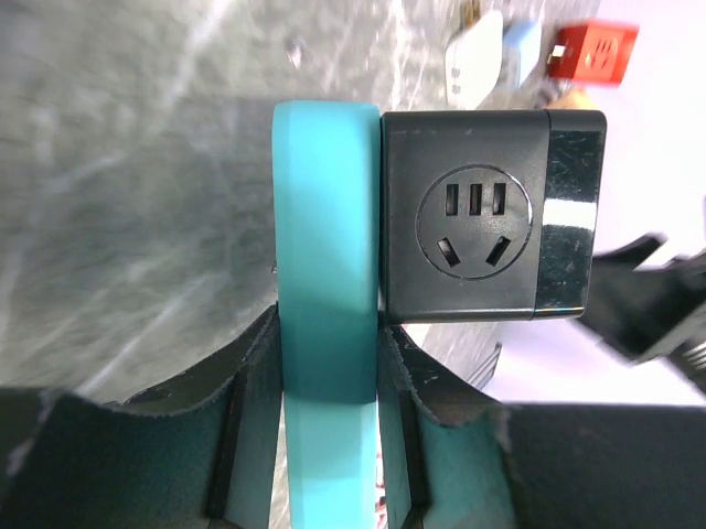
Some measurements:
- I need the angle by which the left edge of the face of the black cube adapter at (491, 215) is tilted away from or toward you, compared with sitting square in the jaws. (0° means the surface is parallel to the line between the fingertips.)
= 1° toward
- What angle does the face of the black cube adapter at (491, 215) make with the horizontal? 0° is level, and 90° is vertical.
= 55°
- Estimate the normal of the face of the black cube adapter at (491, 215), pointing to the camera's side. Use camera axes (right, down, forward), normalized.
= x=0.00, y=0.17, z=-0.98
